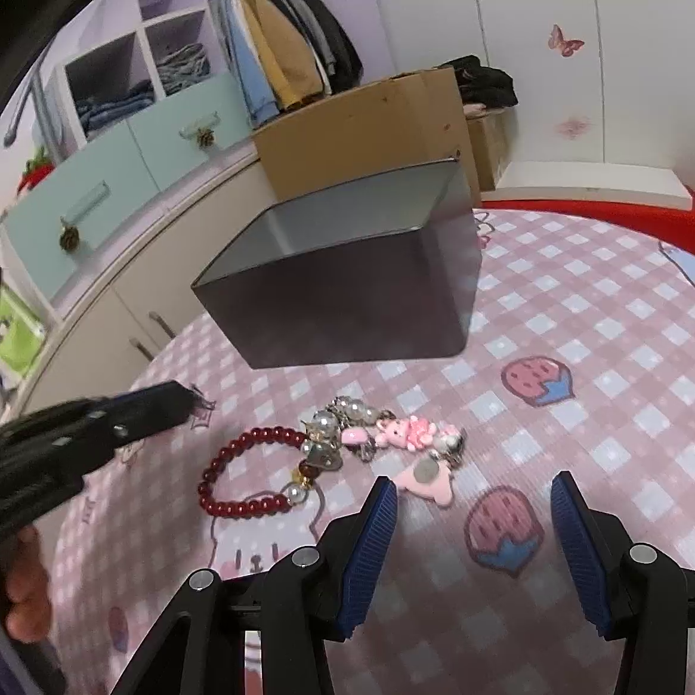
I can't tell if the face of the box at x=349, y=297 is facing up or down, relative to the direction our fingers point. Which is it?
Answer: down
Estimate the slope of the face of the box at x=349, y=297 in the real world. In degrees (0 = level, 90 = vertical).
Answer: 90 degrees
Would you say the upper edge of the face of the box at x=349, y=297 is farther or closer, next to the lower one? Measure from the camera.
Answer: closer
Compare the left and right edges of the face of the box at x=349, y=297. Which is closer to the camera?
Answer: the right edge
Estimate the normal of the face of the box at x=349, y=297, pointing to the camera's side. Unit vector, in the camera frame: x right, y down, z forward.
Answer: x=-0.31, y=0.72, z=-0.62
